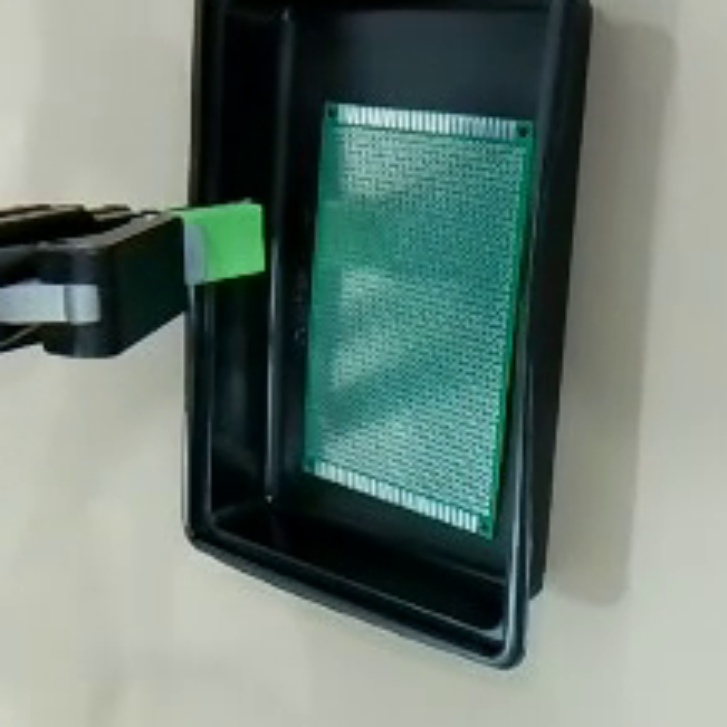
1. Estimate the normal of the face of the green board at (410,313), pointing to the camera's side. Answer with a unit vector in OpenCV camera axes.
x=-0.70, y=0.12, z=-0.70
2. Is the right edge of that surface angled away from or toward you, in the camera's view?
toward
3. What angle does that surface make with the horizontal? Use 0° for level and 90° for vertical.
0°
